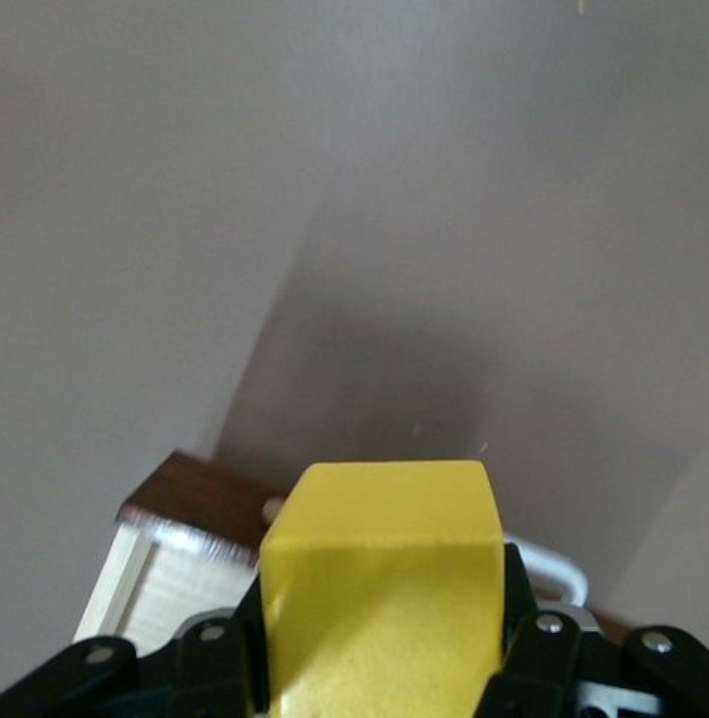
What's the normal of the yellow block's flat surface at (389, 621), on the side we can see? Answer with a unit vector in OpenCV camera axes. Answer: x=-0.11, y=0.10, z=-0.99
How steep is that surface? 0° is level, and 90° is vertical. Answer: 10°
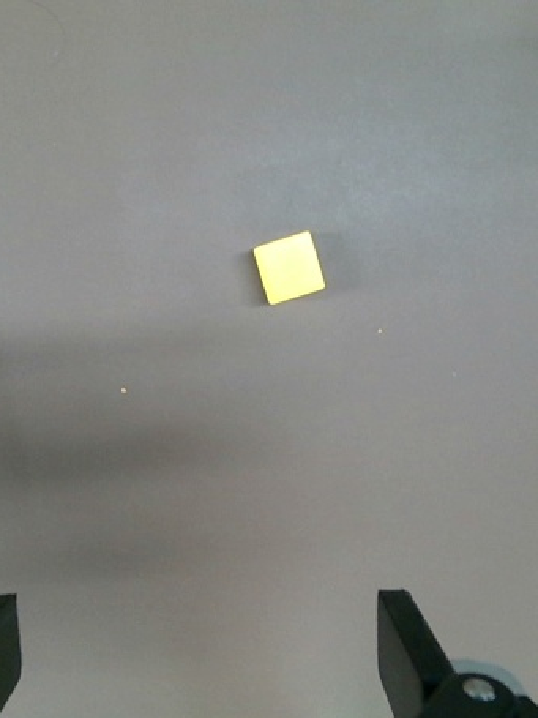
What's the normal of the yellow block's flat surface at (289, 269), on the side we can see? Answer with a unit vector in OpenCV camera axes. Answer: x=0.03, y=0.16, z=-0.99
